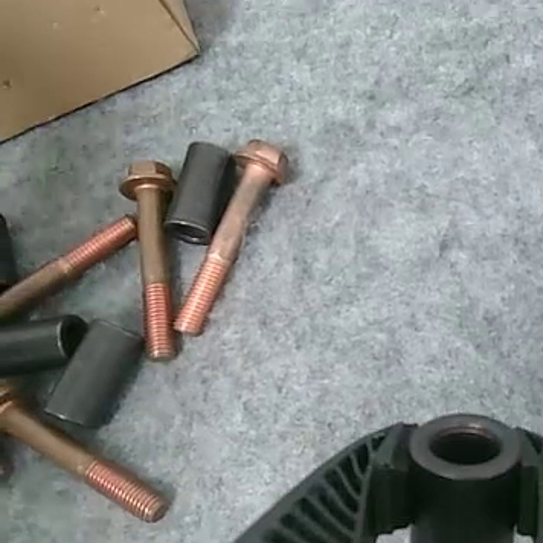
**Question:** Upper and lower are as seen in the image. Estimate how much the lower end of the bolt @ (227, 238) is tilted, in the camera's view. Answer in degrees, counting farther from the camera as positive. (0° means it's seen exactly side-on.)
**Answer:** -10

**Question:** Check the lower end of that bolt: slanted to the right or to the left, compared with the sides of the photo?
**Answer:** To the left

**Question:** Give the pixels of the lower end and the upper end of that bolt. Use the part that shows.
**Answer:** (183, 333) and (271, 145)

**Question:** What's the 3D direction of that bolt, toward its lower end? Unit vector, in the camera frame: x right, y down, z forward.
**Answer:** (-0.39, 0.91, -0.15)

